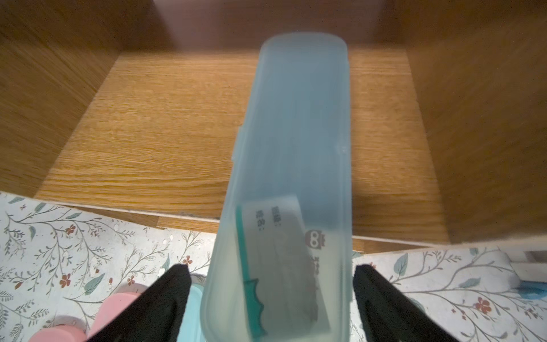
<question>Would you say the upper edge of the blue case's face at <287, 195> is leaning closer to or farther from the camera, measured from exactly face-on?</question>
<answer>farther</answer>
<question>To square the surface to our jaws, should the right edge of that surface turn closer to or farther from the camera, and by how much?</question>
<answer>turn it 6 degrees farther from the camera</answer>
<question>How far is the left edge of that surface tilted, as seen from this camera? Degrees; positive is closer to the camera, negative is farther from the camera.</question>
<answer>-2</answer>
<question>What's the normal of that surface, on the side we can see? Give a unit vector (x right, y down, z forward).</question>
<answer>x=-0.09, y=-0.40, z=-0.91</answer>
